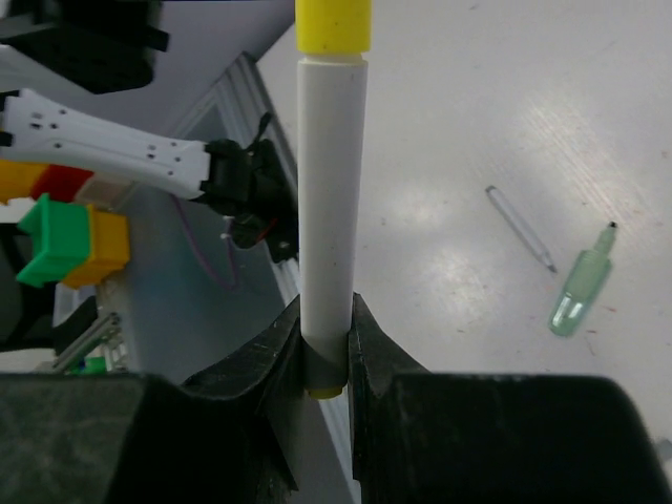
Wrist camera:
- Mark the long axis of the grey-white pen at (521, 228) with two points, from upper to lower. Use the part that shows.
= (488, 186) and (556, 272)
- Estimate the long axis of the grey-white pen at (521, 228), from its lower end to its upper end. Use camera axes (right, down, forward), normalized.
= x=-0.42, y=-0.80, z=0.43
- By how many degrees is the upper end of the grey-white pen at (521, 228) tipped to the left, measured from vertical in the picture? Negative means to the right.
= 38
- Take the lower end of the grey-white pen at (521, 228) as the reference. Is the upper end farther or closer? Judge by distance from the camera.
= Farther.
